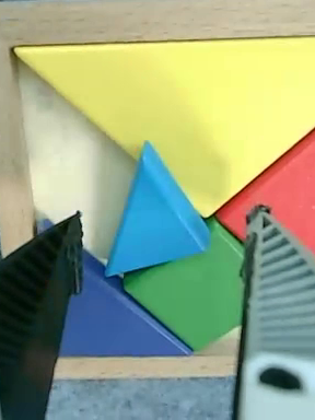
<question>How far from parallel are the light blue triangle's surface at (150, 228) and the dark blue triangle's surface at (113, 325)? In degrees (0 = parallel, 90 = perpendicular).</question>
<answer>12°</answer>
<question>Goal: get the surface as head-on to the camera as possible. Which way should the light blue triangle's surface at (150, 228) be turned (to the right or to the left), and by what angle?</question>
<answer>turn it right by 13°</answer>
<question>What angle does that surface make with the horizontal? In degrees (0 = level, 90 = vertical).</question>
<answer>14°</answer>
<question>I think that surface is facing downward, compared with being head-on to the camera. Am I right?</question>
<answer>yep</answer>
